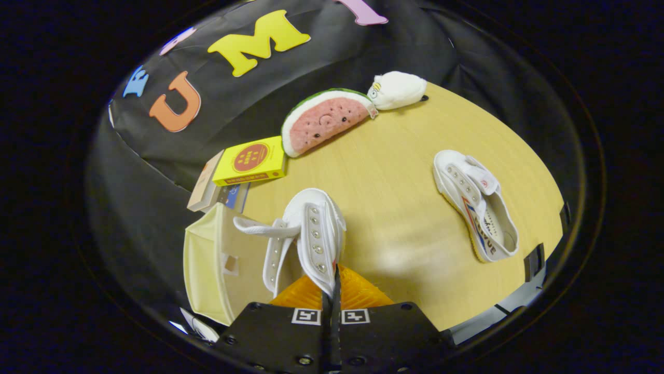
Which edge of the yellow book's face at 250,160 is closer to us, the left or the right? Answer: Right
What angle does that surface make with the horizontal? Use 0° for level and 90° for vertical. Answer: 24 degrees
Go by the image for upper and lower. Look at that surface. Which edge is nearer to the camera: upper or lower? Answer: Lower
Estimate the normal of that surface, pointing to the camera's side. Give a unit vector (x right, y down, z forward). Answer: (-0.09, -0.46, -0.88)
